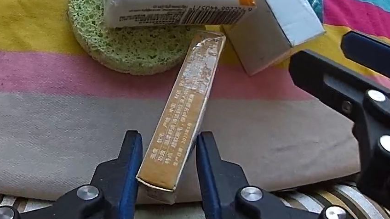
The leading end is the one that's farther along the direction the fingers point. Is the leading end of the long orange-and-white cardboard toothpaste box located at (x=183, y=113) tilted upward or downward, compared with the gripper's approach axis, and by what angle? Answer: up by 36°
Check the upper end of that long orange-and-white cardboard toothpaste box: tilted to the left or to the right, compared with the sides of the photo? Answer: right
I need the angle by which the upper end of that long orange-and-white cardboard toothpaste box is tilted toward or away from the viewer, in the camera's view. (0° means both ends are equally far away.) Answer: away by 32°
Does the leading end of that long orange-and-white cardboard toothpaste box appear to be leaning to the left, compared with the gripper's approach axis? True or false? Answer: false
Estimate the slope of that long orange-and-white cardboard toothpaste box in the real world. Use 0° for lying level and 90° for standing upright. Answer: 10°
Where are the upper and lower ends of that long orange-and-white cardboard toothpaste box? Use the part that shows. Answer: (x=212, y=29) and (x=151, y=197)
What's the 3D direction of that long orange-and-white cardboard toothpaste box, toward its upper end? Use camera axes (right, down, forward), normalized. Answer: x=0.27, y=-0.82, z=0.51
